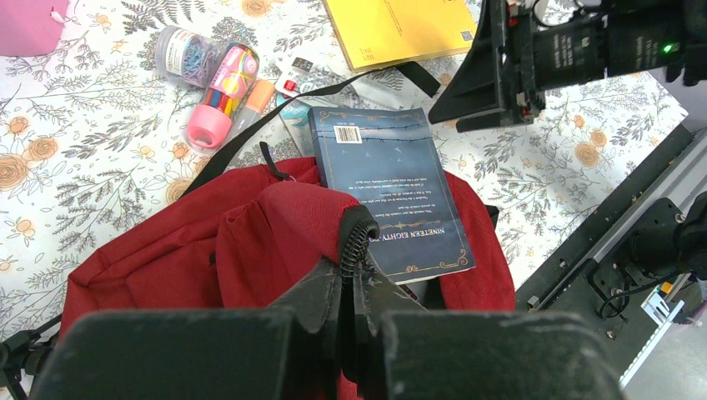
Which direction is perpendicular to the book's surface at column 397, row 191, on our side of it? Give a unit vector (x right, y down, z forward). x=0.30, y=-0.41, z=-0.86
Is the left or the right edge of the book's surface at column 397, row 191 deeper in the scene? The right edge
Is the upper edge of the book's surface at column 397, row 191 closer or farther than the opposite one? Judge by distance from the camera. Farther
